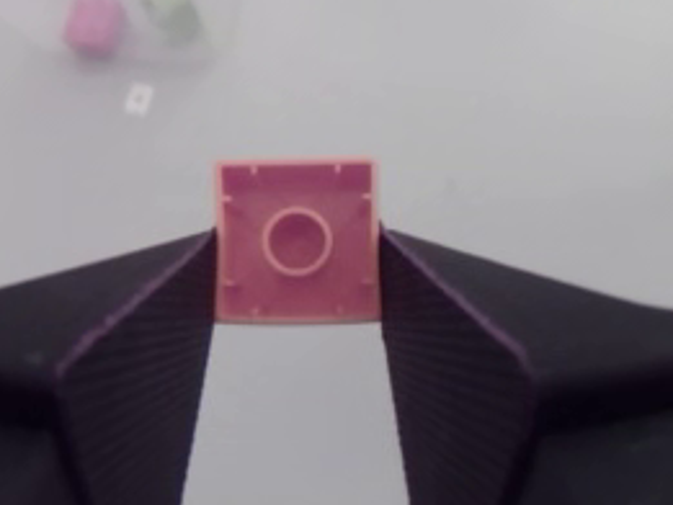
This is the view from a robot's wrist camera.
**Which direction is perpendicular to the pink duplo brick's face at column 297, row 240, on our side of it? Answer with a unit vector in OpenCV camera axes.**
x=0.05, y=0.05, z=-1.00

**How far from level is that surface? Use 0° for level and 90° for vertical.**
16 degrees.

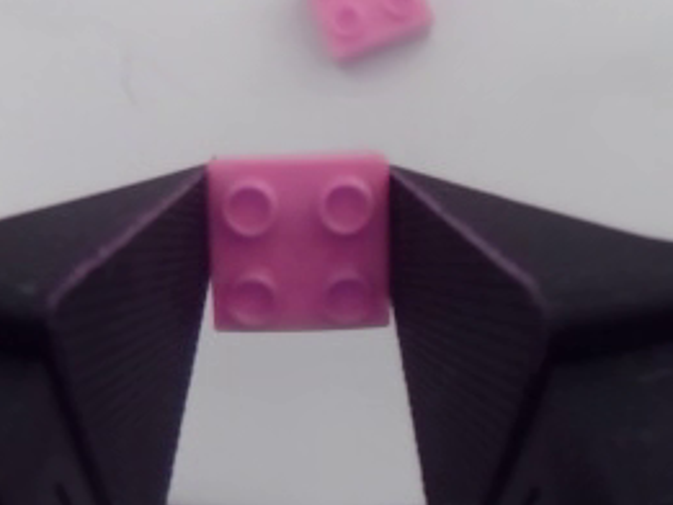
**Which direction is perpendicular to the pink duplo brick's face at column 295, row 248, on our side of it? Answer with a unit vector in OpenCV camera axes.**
x=0.02, y=0.27, z=-0.96

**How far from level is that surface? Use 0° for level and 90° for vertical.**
11 degrees.

